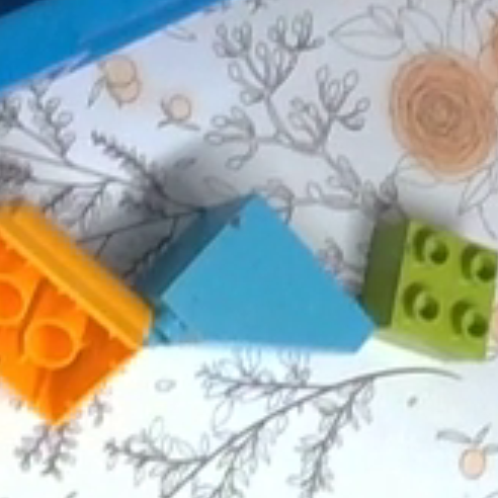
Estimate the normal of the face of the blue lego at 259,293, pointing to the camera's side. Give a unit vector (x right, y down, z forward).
(0.43, -0.08, -0.90)

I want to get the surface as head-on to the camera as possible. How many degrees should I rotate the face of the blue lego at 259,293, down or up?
Turn it down by 3°.

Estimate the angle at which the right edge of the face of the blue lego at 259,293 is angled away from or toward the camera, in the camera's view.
Away by 26°.

